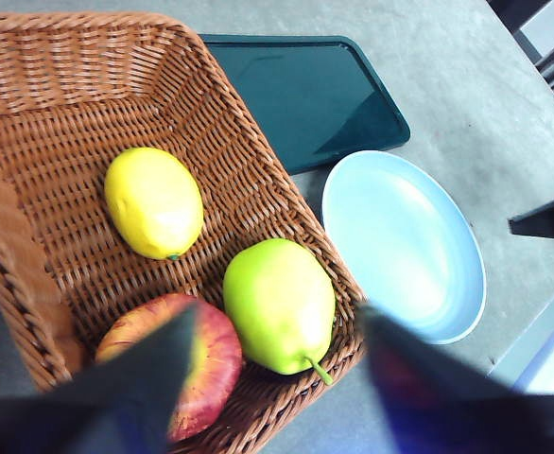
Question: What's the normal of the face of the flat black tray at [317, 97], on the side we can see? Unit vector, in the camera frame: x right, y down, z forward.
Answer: [0.47, -0.43, -0.77]

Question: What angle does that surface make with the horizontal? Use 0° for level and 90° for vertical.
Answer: 1 degree

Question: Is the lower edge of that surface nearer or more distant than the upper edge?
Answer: nearer

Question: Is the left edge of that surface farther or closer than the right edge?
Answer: closer

